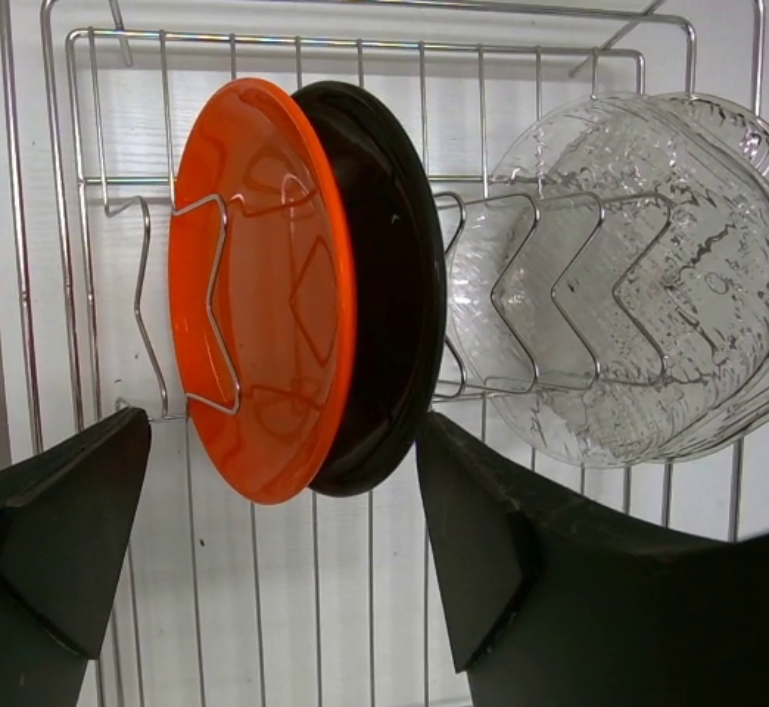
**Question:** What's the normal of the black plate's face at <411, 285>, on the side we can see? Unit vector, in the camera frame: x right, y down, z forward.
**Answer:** [-0.68, 0.10, -0.72]

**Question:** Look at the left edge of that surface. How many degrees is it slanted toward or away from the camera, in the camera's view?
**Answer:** 41° away.

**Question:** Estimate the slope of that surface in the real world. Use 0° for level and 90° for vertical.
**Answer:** 61°.

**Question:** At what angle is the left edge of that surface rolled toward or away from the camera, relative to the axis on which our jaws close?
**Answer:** 51° away.

